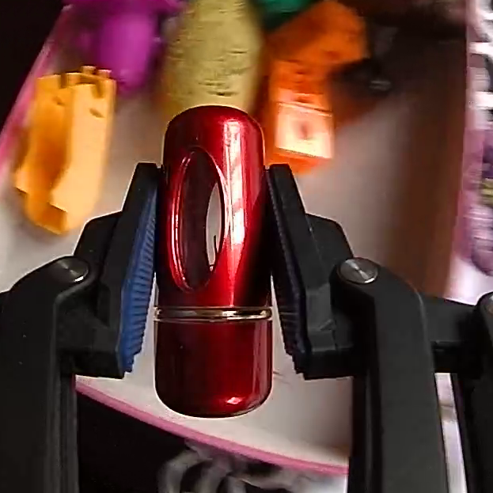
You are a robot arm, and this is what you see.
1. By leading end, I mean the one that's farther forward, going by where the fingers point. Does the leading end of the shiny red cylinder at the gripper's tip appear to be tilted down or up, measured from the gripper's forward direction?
up
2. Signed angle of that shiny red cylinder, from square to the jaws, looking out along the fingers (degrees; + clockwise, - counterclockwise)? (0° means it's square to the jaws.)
-2
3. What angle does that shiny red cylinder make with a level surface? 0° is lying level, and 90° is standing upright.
8 degrees
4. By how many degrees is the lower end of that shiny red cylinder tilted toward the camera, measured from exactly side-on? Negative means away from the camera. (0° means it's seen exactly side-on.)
2
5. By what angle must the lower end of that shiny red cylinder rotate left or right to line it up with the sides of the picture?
turn it 1 degree left
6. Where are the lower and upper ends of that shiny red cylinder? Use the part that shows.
(217, 416) and (210, 106)
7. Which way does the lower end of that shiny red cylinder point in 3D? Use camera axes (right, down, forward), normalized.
x=0.04, y=1.00, z=-0.06
